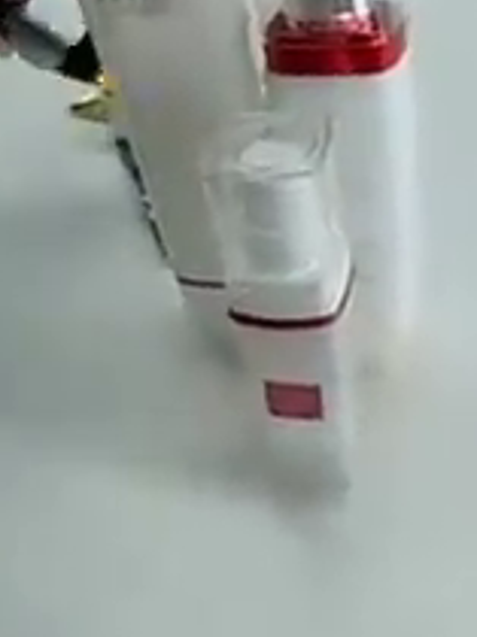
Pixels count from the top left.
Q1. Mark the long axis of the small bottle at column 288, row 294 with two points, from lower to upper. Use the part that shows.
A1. column 313, row 475 and column 256, row 113

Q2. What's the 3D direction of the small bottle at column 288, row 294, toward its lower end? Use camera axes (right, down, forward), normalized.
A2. (0.17, 0.77, 0.62)

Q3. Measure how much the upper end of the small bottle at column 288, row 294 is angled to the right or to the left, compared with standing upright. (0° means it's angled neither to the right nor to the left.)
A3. 0°.

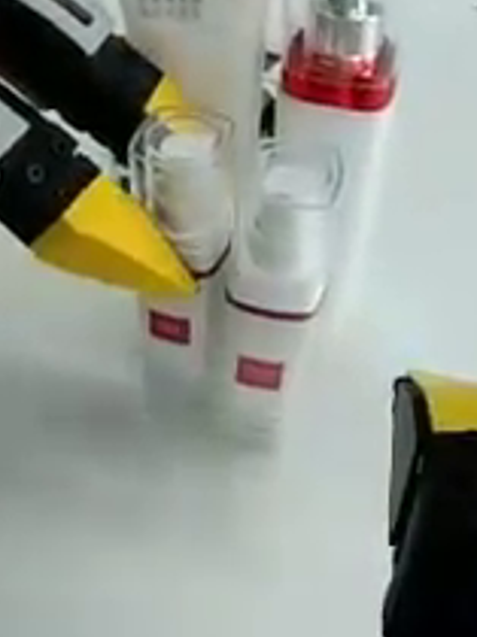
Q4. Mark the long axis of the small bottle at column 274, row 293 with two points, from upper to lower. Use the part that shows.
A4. column 295, row 144 and column 242, row 440

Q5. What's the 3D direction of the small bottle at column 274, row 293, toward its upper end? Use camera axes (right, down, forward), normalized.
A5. (0.09, -0.72, -0.69)

